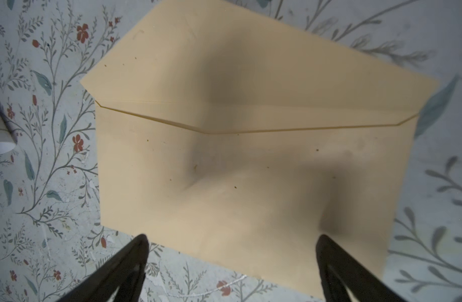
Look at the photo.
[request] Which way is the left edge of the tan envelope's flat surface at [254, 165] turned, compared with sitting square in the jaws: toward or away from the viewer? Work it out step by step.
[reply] Normal (right, down, forward): x=-0.31, y=0.17, z=-0.94
Line between the fingertips: x=1.00, y=0.00, z=0.00
Result: away
